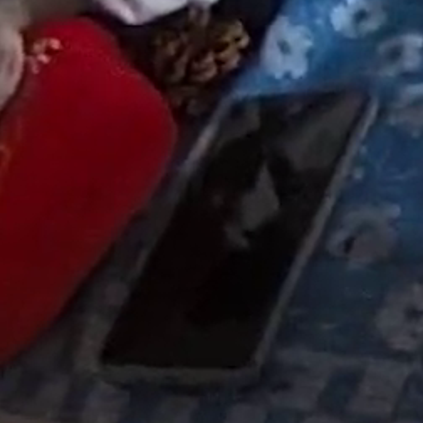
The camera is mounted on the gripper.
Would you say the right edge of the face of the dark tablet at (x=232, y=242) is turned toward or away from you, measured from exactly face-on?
toward me

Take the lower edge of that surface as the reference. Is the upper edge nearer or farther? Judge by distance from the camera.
farther

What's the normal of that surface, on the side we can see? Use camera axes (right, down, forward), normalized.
x=-0.33, y=-0.73, z=-0.59

